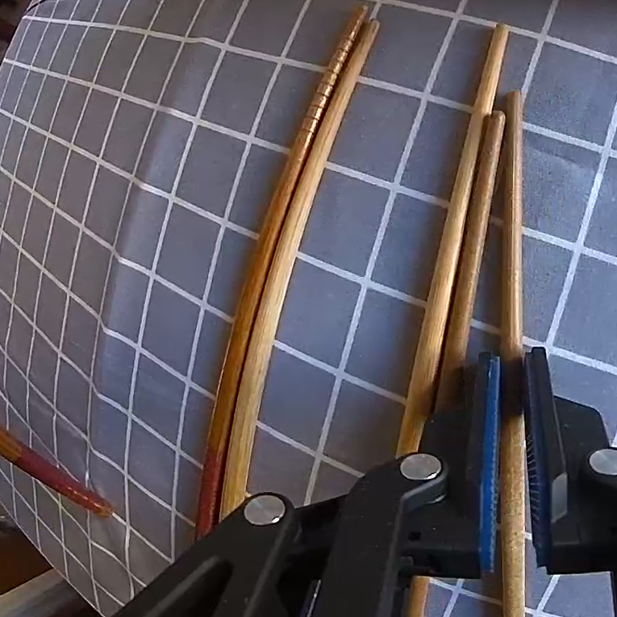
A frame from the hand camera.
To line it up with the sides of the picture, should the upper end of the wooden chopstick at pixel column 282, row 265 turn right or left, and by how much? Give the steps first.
Ends: upper column 373, row 20; lower column 229, row 519
Result: turn it left by 16°
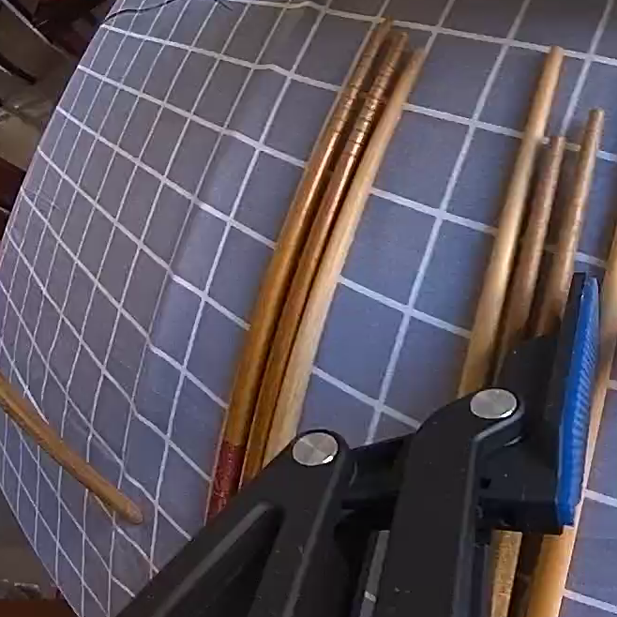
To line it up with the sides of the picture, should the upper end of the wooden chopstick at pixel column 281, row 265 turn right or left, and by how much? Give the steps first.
Ends: upper column 386, row 19; lower column 219, row 520
Result: turn it left by 18°
